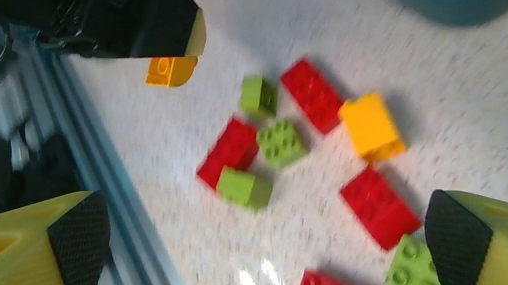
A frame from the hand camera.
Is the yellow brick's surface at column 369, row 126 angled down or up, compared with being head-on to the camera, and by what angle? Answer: Up by 18°
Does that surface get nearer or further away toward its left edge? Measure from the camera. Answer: Further away
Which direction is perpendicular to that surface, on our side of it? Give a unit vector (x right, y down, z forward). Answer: x=-0.50, y=-0.27, z=-0.82
